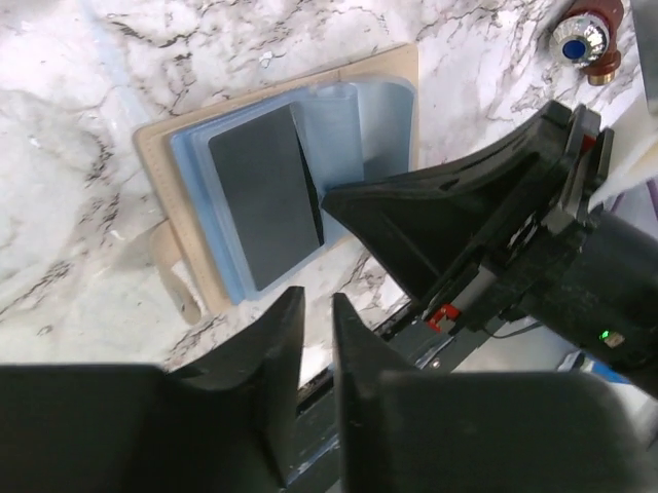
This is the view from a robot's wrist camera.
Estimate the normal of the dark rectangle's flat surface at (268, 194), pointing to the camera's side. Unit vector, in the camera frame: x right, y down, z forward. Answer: x=0.59, y=0.37, z=-0.72
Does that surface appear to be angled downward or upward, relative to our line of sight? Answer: Down
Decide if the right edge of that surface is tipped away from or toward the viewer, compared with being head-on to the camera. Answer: Away
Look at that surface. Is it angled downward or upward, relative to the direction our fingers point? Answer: Up
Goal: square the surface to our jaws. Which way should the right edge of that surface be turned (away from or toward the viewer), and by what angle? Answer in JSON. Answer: {"turn": "toward", "degrees": 36}
